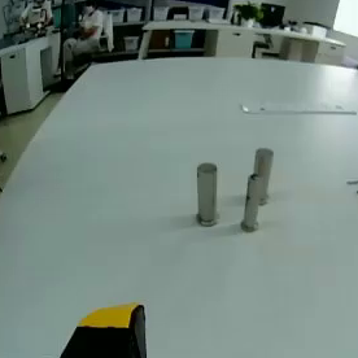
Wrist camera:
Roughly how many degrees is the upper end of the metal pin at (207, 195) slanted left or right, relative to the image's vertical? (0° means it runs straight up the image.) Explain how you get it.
Ends: upper (207, 164); lower (207, 226)
Result: 0 deg
